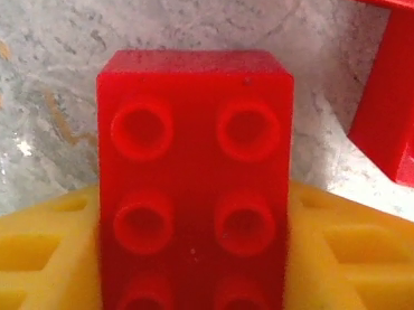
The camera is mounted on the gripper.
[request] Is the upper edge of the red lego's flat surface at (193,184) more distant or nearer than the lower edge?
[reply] Nearer.
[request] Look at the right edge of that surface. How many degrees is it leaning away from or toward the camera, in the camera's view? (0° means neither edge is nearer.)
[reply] Away from the camera by 2 deg.
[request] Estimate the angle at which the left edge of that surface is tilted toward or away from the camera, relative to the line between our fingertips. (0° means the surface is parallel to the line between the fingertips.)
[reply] Toward the camera by 1 deg.
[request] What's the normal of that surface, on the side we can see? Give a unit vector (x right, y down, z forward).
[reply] [0.06, 0.38, -0.92]
